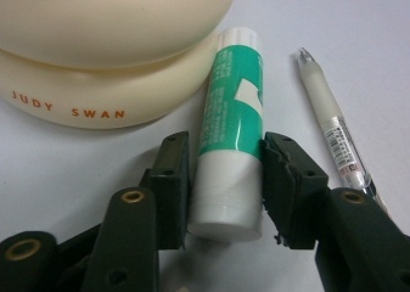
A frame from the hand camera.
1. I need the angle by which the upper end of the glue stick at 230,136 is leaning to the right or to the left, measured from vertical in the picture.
5 degrees right
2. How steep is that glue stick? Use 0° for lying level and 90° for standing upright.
3 degrees
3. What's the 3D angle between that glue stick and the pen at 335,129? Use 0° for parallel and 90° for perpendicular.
15 degrees
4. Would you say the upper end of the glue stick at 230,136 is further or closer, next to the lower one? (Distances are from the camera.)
further
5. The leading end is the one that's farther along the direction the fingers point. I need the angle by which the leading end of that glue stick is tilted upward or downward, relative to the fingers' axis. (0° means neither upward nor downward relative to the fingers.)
44 degrees up
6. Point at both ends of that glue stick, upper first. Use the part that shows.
240,27 and 220,241
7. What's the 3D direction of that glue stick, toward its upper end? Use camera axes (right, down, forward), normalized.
[0.12, -0.87, 0.47]
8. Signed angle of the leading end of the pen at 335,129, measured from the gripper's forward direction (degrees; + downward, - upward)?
-44
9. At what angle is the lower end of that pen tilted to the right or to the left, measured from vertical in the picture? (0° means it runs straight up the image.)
24 degrees right
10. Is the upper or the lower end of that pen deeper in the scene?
upper
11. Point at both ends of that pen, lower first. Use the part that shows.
373,216 and 299,49
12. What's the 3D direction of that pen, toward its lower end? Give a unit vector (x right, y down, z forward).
[0.14, 0.87, -0.47]
